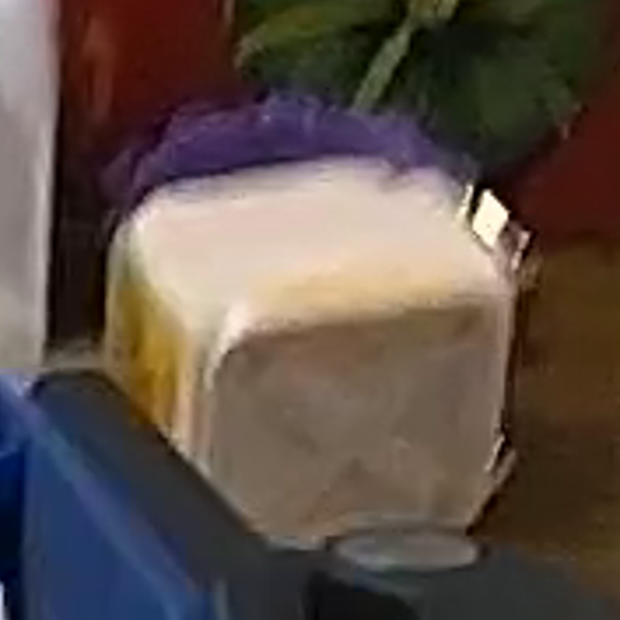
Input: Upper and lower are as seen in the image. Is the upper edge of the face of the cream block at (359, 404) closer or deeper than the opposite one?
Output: closer
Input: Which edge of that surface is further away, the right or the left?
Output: right
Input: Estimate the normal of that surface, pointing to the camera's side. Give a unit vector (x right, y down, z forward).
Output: (0.38, 0.48, -0.79)
